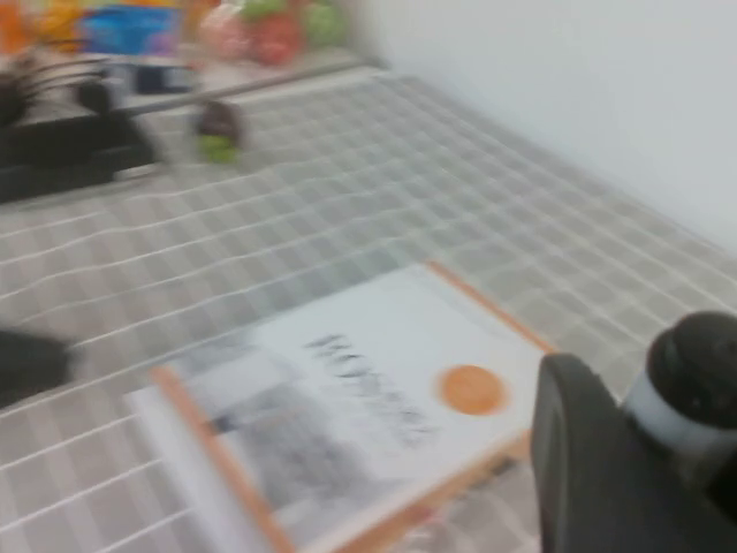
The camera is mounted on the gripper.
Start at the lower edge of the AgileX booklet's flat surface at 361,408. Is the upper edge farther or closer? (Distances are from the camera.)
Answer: farther
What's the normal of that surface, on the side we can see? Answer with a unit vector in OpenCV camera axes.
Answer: [0.06, -0.80, -0.59]
